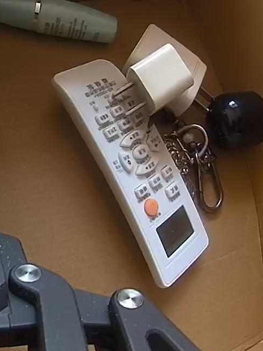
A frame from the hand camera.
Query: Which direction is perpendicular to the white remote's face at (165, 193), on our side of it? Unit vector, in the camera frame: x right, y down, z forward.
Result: x=0.56, y=-0.24, z=-0.80
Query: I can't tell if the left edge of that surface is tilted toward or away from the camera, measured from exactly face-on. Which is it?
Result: toward
